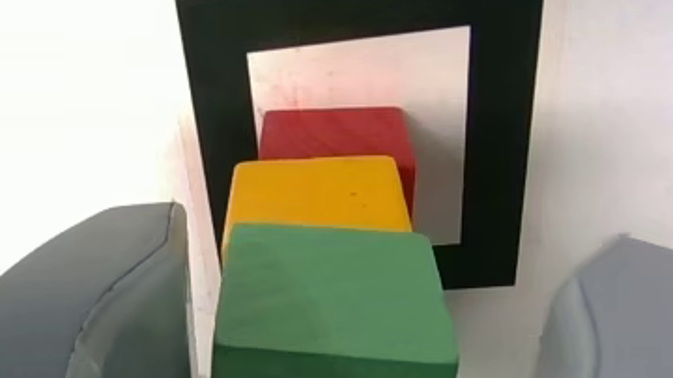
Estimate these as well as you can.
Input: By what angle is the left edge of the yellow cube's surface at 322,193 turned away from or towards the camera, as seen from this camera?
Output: 0°.
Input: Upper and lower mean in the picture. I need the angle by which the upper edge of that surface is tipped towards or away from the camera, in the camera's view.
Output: Away from the camera by 57°.
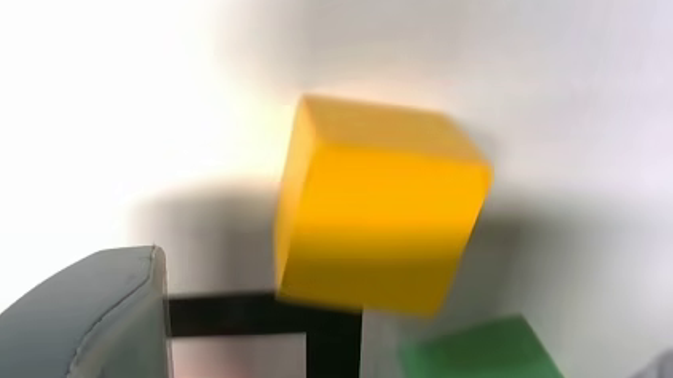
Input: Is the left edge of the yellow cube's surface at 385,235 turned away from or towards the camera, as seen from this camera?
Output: Towards the camera.
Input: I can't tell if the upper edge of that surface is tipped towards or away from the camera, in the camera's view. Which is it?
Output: Towards the camera.
